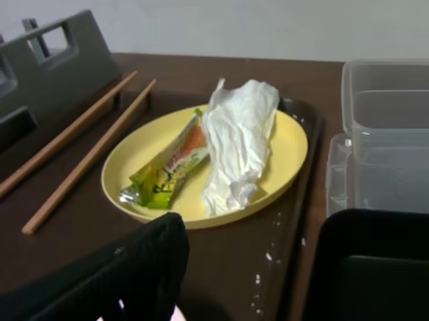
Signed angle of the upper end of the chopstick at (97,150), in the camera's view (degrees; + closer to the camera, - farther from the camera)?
-44

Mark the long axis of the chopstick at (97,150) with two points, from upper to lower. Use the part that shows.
(156,81) and (25,233)

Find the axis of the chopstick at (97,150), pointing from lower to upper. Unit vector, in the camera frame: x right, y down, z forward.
(0.25, -0.64, 0.73)

